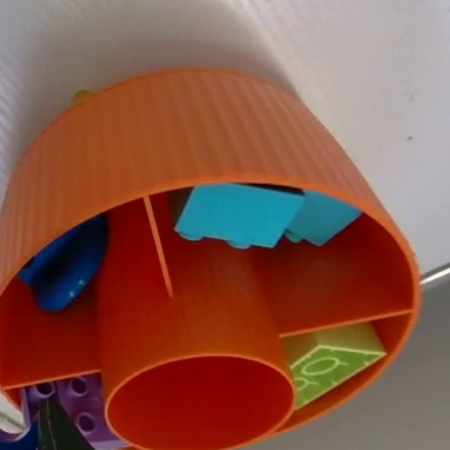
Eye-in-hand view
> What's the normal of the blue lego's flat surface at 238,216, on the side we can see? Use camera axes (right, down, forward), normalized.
(0.21, 0.64, -0.74)
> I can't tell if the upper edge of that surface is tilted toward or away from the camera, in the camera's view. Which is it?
Toward the camera
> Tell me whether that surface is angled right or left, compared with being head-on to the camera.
Right
